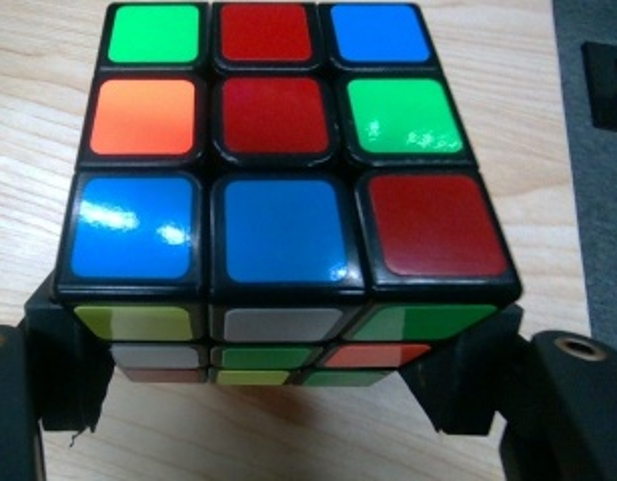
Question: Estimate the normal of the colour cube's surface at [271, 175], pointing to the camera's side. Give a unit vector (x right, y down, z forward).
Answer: x=0.17, y=-0.44, z=-0.88

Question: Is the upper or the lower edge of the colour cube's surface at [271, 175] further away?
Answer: The upper edge

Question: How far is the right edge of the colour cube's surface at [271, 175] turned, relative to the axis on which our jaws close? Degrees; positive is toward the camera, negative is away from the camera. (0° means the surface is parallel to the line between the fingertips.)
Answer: 3

